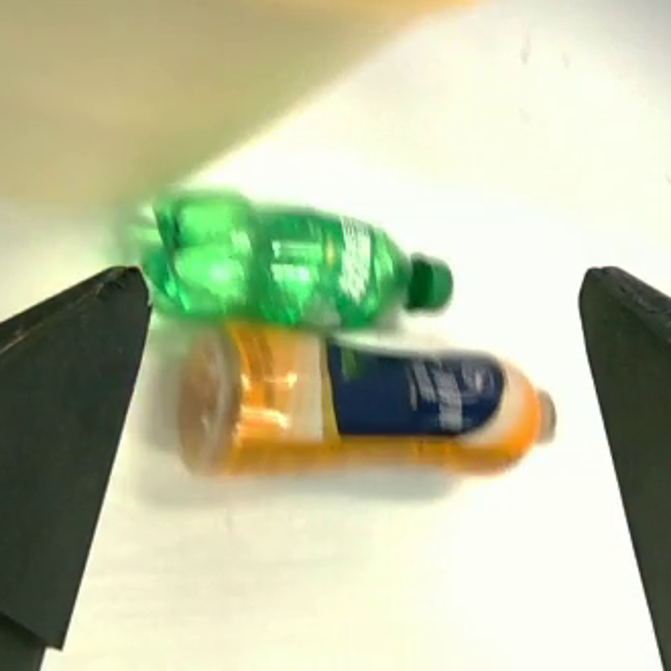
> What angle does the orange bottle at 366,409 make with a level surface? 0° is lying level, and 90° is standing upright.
1°
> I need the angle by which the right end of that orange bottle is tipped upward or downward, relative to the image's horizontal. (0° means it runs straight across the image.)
Downward by 5°
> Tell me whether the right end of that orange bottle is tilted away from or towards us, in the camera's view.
Away from us
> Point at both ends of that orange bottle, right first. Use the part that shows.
554,424 and 178,393
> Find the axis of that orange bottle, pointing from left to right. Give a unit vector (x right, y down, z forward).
(0.85, 0.12, 0.52)
